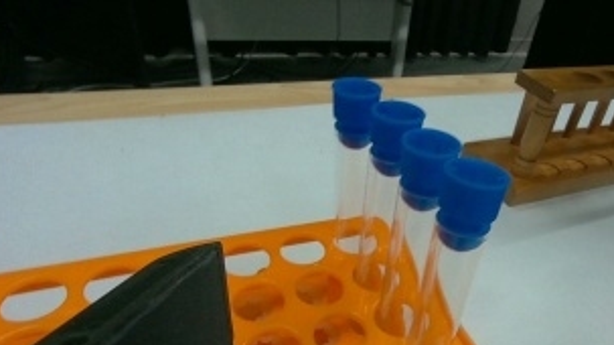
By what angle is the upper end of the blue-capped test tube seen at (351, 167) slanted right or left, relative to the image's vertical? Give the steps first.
Ends: upper (355, 77); lower (348, 252)
Result: Right by 2°
